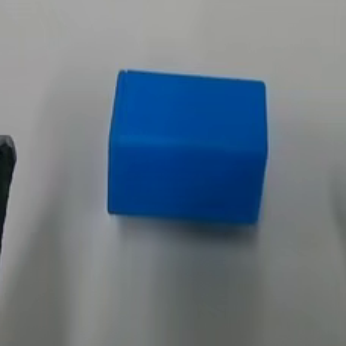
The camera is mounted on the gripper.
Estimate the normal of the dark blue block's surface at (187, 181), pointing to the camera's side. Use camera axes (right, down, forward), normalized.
[-0.04, 0.56, -0.83]
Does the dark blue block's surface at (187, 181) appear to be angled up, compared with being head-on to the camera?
No.
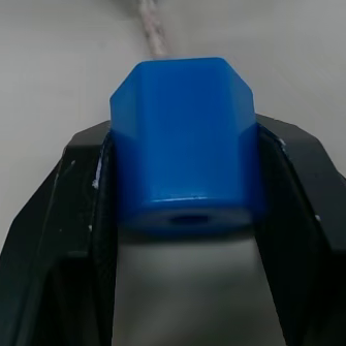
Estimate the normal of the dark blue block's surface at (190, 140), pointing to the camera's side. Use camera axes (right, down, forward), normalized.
[0.05, -0.28, -0.96]
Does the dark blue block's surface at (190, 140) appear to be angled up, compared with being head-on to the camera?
Yes.
